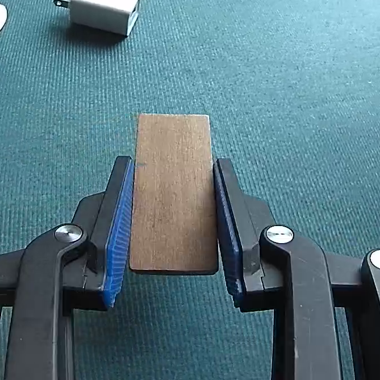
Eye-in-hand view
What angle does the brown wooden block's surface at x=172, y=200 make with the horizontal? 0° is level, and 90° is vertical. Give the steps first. Normal (right, down, forward): [0.09, -0.36, -0.93]
Up: [0.13, -0.41, -0.90]
Result: 4°
